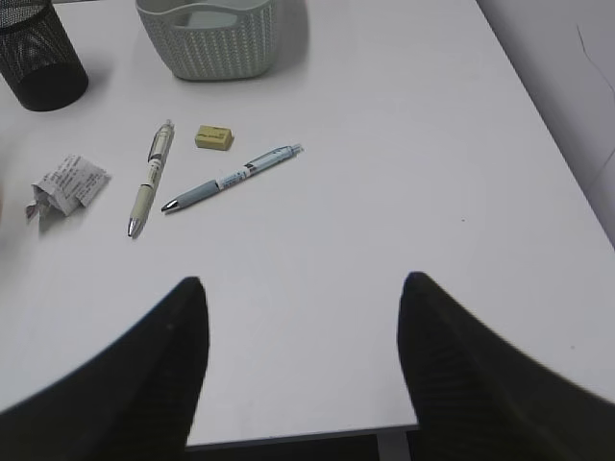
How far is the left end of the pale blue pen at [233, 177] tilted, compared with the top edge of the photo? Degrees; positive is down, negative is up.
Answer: 26
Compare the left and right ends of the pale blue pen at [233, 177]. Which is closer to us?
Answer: left
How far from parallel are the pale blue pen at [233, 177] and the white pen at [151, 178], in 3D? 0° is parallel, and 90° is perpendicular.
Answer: 55°
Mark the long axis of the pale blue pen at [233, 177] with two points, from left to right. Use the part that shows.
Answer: [162, 212] and [300, 144]
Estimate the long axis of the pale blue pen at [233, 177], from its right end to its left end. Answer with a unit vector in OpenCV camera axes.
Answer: [-0.84, 0.47, -0.27]
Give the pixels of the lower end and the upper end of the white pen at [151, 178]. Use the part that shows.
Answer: [132, 237] and [169, 120]
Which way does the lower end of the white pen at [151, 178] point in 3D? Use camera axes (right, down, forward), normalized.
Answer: [-0.04, 0.82, -0.58]
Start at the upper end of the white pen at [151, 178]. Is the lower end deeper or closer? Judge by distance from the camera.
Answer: closer
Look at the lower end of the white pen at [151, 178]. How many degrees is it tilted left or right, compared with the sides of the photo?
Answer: 18° left
